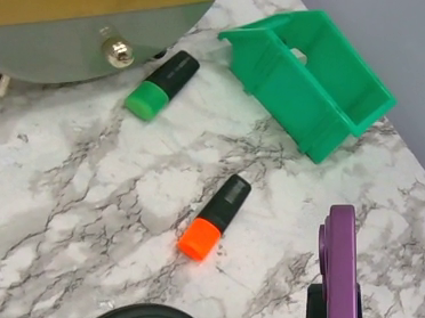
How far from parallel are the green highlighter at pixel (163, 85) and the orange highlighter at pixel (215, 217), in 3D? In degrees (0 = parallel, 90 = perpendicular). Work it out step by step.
Ends: right (193, 56); left (133, 113)
Axis, left to right (right, down, forward): [0.43, -0.58, 0.69]
Other ends: upper (243, 179); lower (188, 255)
Other axis, lower to upper: [0.47, -0.55, 0.69]
Result: 3°.
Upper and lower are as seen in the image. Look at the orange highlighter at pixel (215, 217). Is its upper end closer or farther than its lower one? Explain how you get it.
Ends: upper (243, 179); lower (188, 255)
Axis, lower to upper (right, down, forward): [0.47, -0.55, 0.69]
Result: Farther.
